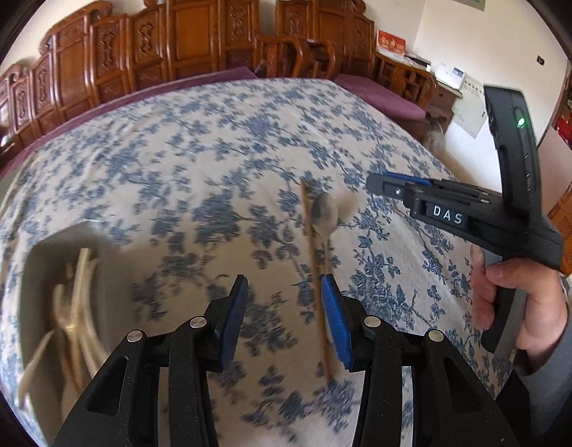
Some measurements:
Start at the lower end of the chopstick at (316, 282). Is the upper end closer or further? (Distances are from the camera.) Further
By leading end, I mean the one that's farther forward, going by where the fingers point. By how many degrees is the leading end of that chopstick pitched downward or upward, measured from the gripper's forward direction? 38 degrees up
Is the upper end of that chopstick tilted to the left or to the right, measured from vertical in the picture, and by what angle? 7 degrees left
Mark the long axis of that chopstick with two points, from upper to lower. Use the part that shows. (302, 180) and (327, 383)
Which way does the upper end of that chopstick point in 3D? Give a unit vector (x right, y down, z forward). (-0.05, -0.80, 0.60)
